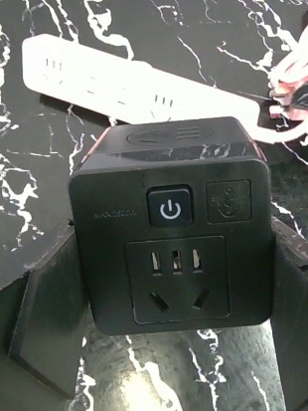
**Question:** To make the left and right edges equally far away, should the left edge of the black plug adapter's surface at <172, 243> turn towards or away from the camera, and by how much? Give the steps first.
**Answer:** Normal (right, down, forward): x=-0.07, y=0.34, z=-0.94
Result: turn it towards the camera by 2 degrees

